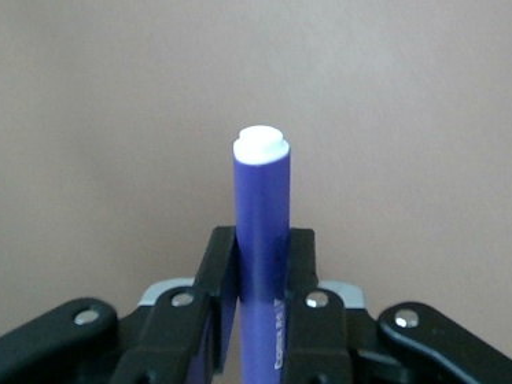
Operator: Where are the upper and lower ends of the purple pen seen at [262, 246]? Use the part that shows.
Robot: [264, 126] and [260, 383]
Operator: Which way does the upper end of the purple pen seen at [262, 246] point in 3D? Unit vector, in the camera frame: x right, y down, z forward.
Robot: x=0.00, y=-0.87, z=-0.48
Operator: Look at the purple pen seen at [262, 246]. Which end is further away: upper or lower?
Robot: lower
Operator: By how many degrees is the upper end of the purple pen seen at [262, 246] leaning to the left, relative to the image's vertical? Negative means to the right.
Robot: -1
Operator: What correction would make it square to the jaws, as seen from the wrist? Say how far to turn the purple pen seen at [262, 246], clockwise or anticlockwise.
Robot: turn it anticlockwise by 3 deg
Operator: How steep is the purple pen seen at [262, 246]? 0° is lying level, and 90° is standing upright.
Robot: 21 deg
